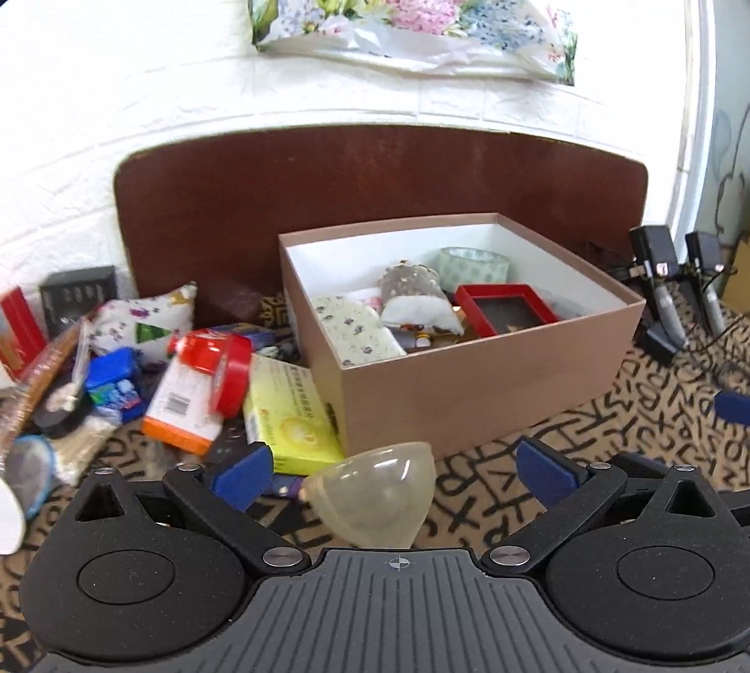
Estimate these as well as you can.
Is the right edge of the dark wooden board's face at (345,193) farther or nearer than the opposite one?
Farther
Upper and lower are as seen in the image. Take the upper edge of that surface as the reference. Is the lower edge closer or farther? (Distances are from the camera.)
Farther
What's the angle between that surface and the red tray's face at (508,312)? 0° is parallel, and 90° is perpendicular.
71 degrees
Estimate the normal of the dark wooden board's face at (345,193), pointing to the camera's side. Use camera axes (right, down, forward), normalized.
[0.32, 0.47, -0.82]
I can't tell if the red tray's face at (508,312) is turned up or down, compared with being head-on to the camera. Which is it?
Up
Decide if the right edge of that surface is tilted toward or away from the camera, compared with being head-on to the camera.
Away
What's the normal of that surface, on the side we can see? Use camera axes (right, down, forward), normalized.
[0.20, -0.69, -0.70]
